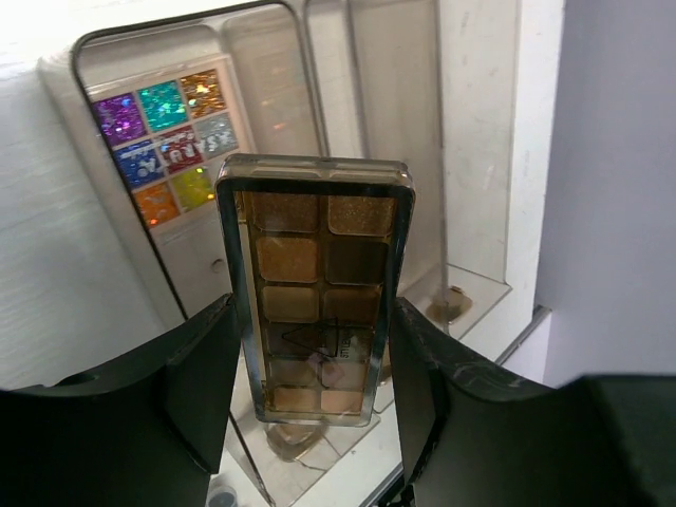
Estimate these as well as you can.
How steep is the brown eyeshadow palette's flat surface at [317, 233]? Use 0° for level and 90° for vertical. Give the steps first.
Normal (right, down, forward): [-0.02, 0.69, -0.72]
Up: [0.67, 0.29, -0.68]
Result: 47°
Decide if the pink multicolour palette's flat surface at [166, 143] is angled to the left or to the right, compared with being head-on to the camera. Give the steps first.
Normal (right, down, forward): [0.68, 0.30, -0.67]
Result: to the right
